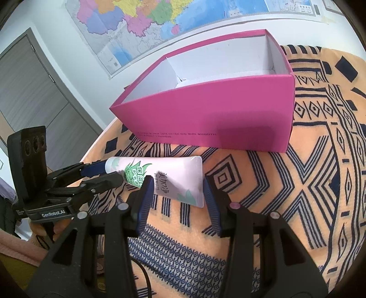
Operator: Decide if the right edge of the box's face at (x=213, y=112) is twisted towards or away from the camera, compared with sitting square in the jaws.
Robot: Towards.
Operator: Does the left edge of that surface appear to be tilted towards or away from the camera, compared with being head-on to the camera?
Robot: Away.
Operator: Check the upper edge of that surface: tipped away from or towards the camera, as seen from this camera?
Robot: Towards.
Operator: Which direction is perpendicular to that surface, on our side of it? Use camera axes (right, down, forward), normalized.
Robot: [-0.39, 0.81, -0.44]
